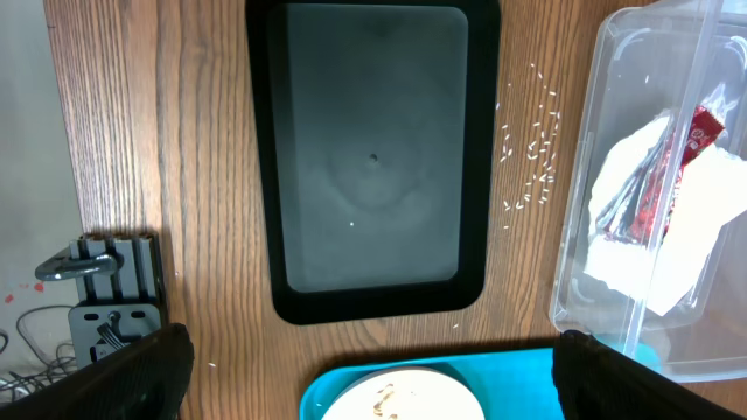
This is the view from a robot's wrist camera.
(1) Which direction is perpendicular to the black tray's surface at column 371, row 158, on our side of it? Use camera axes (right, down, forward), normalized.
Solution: x=0.16, y=0.25, z=-0.95
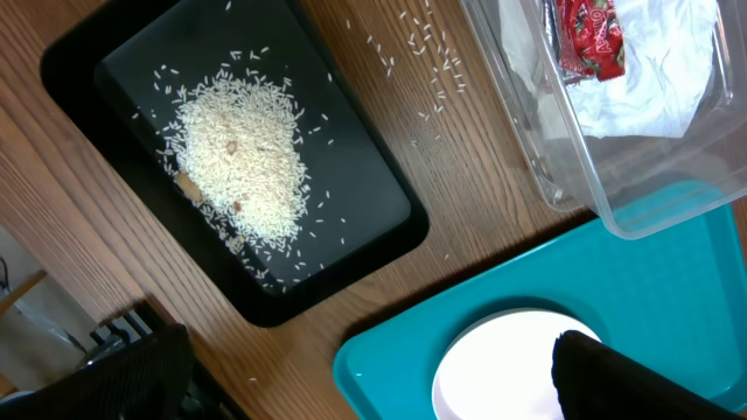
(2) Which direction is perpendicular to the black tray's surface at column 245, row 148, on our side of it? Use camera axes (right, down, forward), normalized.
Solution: x=0.05, y=0.31, z=-0.95
